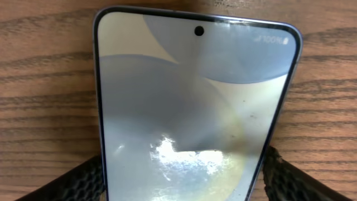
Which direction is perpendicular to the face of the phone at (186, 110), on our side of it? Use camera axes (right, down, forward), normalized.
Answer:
(0.01, 0.38, -0.92)
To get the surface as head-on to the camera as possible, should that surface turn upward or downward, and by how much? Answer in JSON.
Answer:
{"turn": "up", "degrees": 26}
